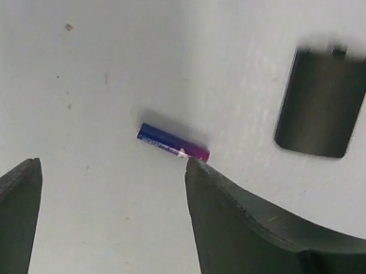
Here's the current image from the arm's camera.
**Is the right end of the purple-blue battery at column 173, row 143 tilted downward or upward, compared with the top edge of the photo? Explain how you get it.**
Ends: right column 208, row 156; left column 139, row 131
Result: down

